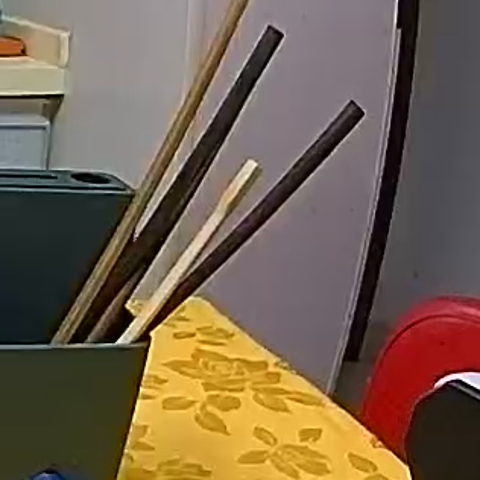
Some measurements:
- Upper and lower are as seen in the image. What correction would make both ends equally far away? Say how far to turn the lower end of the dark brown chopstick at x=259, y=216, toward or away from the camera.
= Turn it toward the camera by 6°
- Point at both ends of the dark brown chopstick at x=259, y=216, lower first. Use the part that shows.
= x=152, y=320 and x=360, y=106
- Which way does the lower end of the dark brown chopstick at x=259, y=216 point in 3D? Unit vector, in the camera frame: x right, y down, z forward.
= [-0.73, 0.67, 0.14]
